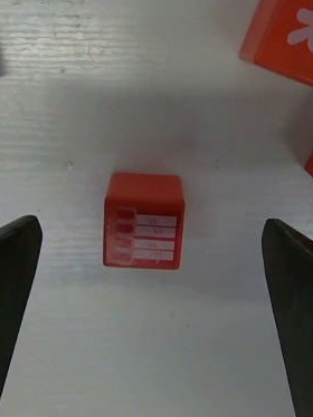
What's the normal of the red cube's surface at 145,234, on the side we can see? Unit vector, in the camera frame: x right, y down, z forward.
x=-0.01, y=0.34, z=-0.94

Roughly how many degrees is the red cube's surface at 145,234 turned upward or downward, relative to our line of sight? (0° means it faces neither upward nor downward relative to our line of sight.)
23° downward.

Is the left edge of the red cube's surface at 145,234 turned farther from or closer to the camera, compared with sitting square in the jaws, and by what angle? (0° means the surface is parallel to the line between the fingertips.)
1° closer to the camera.

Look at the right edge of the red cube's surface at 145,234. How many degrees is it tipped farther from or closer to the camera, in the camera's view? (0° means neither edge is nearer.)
2° closer to the camera.

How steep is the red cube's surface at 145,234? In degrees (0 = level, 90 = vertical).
2°.

